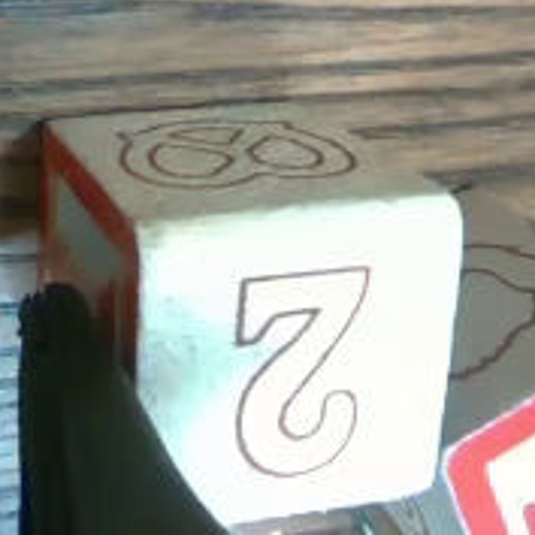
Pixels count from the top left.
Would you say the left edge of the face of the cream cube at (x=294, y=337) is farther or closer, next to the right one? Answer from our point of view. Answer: Closer.
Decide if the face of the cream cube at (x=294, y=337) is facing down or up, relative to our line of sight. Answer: Down.
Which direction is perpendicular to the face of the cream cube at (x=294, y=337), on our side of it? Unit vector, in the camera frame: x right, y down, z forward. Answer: x=0.45, y=0.38, z=-0.81
